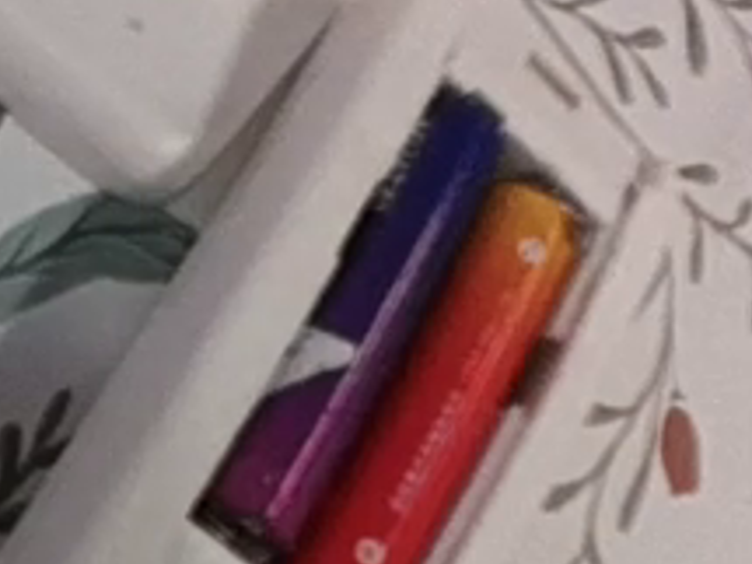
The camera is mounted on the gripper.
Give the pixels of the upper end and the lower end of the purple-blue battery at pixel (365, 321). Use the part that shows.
(481, 102) and (242, 536)
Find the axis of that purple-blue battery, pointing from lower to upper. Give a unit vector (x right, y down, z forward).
[0.46, -0.81, 0.37]
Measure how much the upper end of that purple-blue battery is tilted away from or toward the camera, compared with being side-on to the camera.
Away from the camera by 21°
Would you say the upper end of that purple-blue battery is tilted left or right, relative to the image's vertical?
Right
